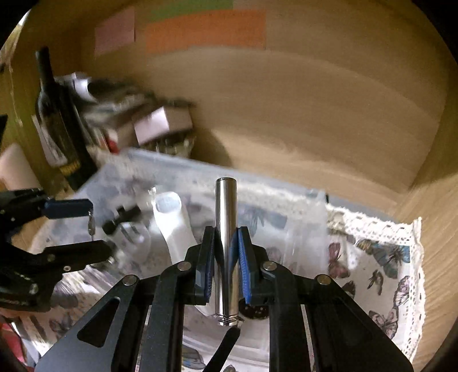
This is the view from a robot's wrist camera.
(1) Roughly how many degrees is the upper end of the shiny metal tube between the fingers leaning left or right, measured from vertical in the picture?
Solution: 0 degrees
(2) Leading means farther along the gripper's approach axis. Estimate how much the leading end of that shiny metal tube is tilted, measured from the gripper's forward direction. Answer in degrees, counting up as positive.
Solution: 55
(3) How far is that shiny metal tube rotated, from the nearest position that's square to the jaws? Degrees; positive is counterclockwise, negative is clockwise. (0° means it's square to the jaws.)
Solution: 0
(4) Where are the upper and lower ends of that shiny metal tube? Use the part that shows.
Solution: (226, 177) and (226, 325)
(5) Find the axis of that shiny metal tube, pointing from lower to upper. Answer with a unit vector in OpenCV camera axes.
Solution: x=-0.01, y=-0.93, z=0.36
